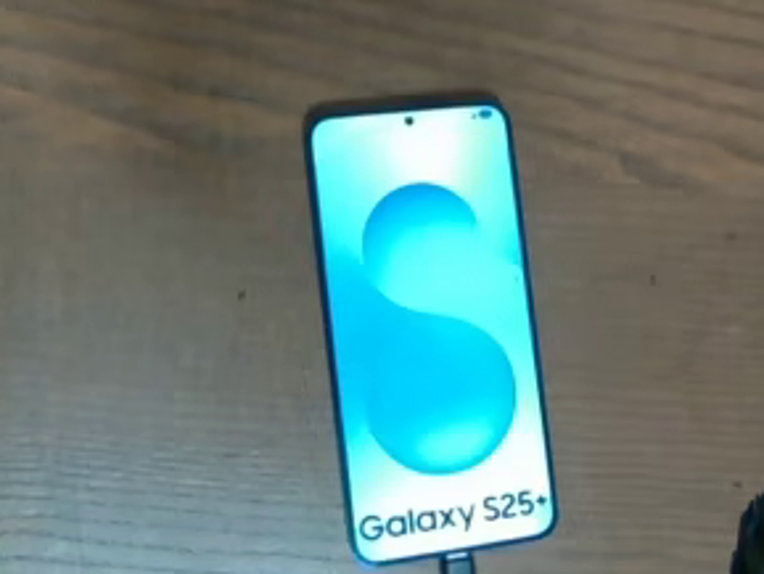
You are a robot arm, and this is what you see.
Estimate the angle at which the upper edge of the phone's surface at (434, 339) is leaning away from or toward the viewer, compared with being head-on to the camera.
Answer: 3 degrees toward the viewer
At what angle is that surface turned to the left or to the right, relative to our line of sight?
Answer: 14 degrees to the right
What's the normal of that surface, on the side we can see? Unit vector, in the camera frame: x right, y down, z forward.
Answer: [0.19, 0.00, -0.98]
